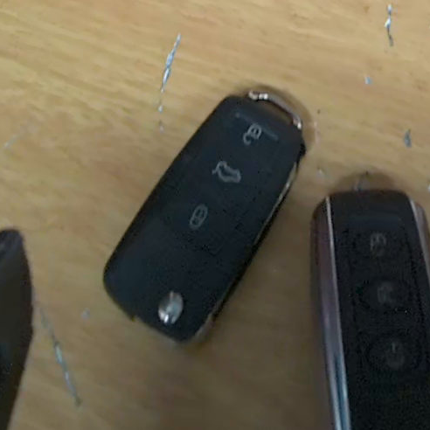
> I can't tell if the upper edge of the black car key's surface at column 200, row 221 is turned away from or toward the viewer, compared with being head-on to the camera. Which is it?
away
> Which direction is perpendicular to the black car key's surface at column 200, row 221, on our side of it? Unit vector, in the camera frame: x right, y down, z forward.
[-0.09, -0.32, -0.94]
